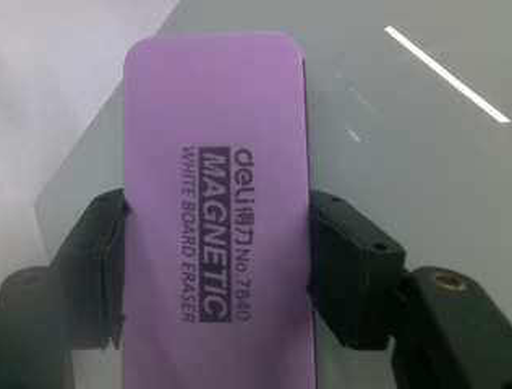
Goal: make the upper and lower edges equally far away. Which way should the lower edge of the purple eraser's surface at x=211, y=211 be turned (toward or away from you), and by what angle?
0 degrees.

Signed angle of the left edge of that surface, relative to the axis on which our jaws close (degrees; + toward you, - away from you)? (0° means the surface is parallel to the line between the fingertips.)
-6

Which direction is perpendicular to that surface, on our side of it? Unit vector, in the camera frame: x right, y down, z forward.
x=0.10, y=-0.04, z=-0.99

